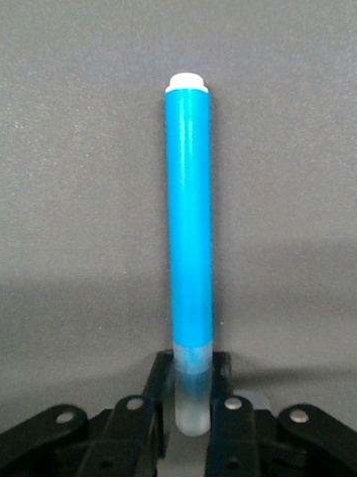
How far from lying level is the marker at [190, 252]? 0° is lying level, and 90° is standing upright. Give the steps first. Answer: Ends: upper [185, 73]; lower [196, 435]
Axis, lower to upper (right, down, forward): (-0.03, -0.98, -0.19)
Up: (-0.09, 0.10, -0.99)
Result: 5°
